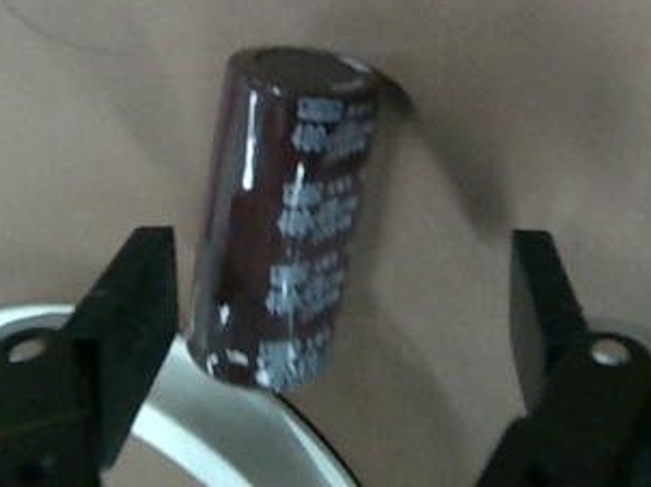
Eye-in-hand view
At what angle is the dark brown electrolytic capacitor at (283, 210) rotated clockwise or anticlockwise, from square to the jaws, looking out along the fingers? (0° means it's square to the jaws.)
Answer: clockwise by 11°
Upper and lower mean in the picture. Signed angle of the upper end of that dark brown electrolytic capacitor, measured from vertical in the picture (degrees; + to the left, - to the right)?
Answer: -9
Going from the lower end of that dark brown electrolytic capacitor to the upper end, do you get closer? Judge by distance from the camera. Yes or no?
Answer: yes
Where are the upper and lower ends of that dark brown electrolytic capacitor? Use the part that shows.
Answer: (307, 49) and (256, 388)
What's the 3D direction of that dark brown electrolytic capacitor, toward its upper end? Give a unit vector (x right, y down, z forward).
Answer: (0.14, -0.86, -0.49)
